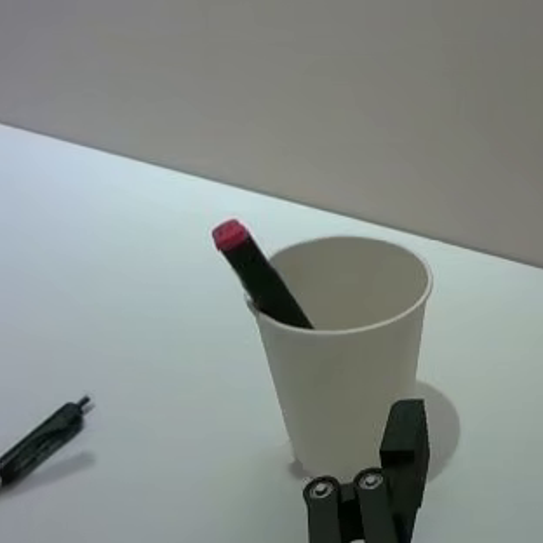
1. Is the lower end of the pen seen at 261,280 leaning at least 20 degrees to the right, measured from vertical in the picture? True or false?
true
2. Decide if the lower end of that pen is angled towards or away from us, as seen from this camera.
away
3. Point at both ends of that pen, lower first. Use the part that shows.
302,333 and 219,224
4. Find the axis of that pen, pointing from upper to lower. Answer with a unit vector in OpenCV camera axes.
(0.49, 0.69, 0.53)
